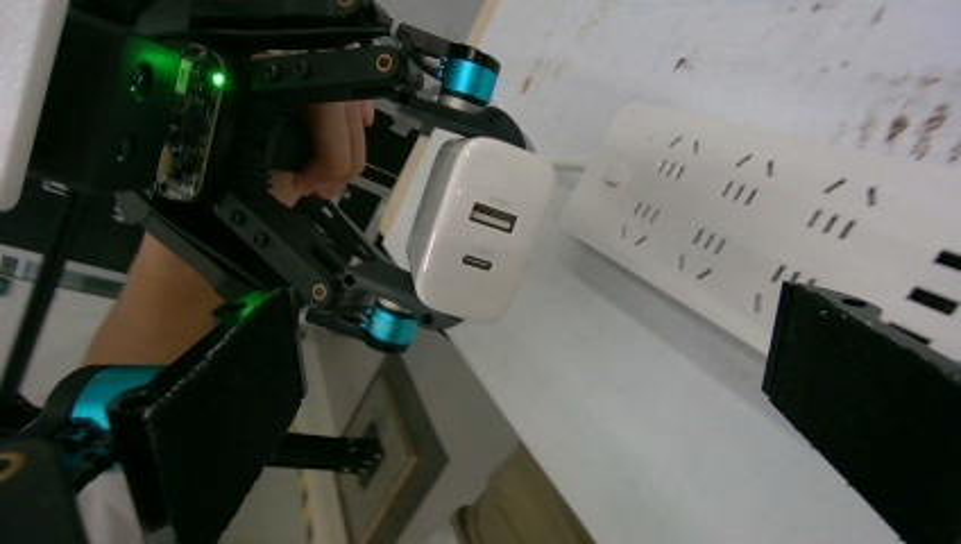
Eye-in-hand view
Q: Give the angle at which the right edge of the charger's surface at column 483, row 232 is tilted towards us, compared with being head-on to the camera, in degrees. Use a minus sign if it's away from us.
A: -8
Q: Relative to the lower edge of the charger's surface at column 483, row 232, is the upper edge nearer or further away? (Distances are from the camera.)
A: nearer
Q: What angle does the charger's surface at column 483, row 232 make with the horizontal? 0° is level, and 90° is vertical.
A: 69 deg
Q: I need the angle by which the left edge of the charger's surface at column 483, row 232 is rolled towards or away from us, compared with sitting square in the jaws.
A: 7 deg towards
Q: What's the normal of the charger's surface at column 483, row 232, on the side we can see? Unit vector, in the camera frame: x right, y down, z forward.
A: [0.12, 0.26, -0.96]
